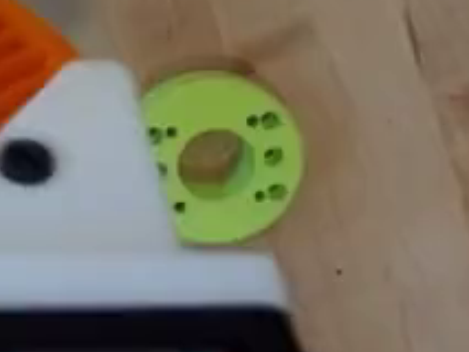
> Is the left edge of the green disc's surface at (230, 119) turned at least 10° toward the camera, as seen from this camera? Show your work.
Normal (right, down, forward): x=0.31, y=0.37, z=-0.87
Result: Yep
